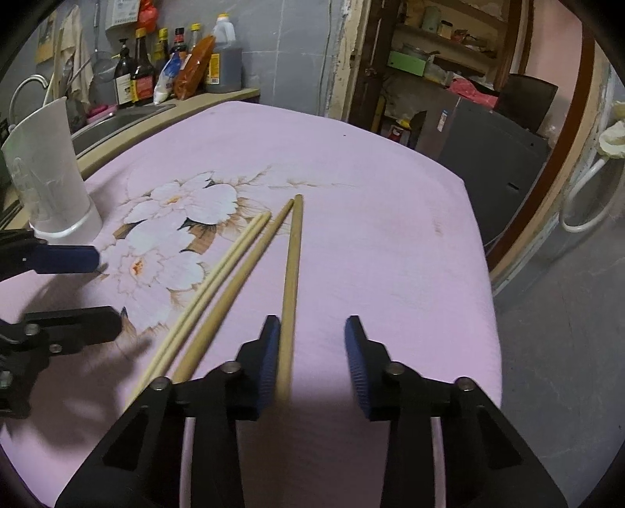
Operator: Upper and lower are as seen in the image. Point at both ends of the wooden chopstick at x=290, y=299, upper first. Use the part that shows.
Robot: x=300, y=194 and x=282, y=404
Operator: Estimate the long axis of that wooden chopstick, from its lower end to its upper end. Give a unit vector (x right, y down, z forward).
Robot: x=0.02, y=-0.74, z=0.67
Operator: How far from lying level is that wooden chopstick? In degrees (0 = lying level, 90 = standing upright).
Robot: 1 deg
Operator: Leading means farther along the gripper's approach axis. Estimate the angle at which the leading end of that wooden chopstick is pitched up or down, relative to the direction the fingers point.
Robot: up by 35 deg
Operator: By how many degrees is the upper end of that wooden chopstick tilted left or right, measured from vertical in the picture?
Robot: right by 5 deg
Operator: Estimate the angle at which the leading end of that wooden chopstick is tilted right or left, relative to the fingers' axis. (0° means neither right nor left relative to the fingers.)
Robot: right by 2 deg
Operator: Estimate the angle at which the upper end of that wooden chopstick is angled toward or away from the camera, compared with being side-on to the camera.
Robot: away from the camera by 38 deg
